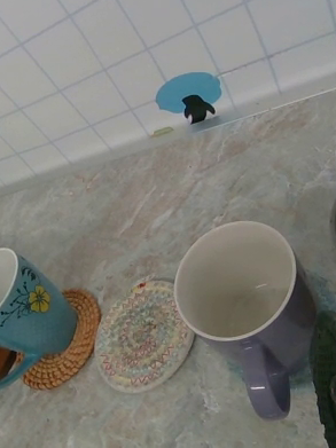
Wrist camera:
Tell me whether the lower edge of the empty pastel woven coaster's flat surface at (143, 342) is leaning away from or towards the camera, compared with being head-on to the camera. towards
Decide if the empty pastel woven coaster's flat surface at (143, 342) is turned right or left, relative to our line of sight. left
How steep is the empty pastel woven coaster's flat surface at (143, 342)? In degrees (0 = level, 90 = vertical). 1 degree
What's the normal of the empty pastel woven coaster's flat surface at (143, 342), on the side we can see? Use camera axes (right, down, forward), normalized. x=-0.49, y=-0.55, z=-0.68
